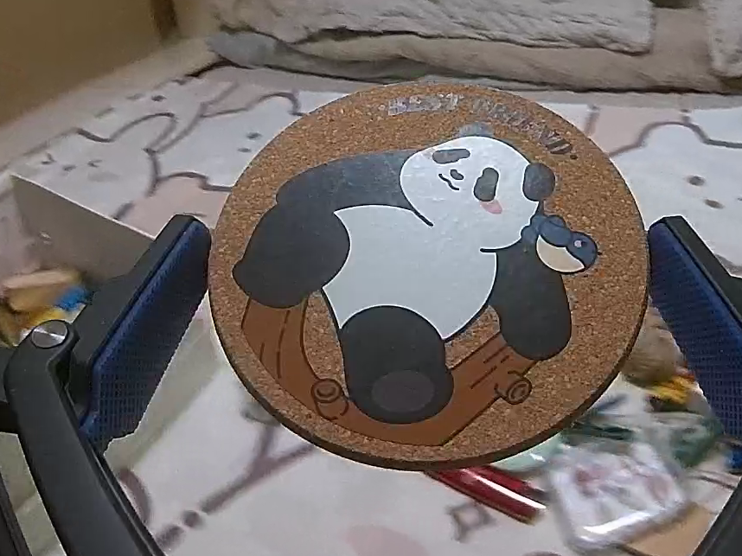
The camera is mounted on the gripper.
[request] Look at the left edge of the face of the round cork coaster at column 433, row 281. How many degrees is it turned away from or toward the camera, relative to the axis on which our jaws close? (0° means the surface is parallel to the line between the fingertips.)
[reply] away from the camera by 1 degree
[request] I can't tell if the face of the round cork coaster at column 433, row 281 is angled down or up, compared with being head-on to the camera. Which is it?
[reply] up
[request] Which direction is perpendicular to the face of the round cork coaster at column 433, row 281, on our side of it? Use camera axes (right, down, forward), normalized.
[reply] [-0.11, -0.38, -0.92]
